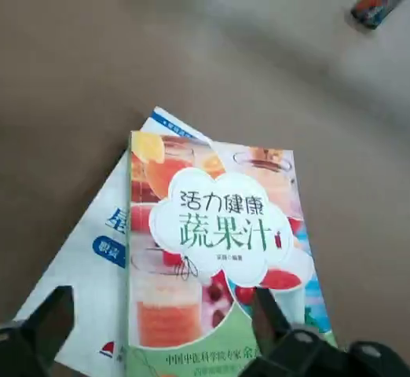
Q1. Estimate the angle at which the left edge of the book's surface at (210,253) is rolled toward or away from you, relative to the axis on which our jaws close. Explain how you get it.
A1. Normal (right, down, forward): x=0.37, y=-0.48, z=-0.80
Line between the fingertips: x=1.00, y=0.00, z=0.06
Result: Toward me by 19°.

